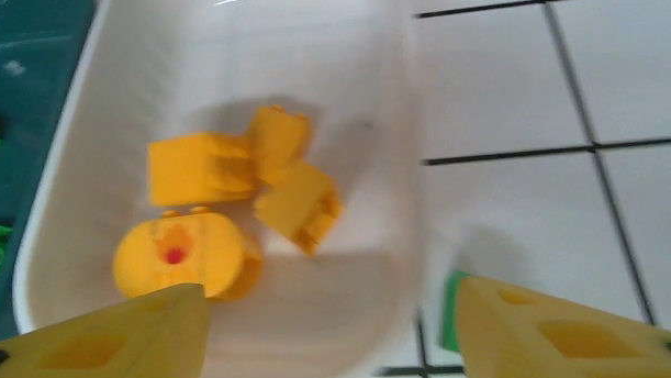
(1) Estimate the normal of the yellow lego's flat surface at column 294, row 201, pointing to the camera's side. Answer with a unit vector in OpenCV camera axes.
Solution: (-0.13, -0.29, -0.95)
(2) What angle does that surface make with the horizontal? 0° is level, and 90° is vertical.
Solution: 2°.
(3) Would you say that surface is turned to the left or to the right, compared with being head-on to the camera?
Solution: To the left.
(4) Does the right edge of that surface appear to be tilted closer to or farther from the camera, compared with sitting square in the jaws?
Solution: Closer to the camera.
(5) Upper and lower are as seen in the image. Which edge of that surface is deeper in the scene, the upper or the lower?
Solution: The upper edge.
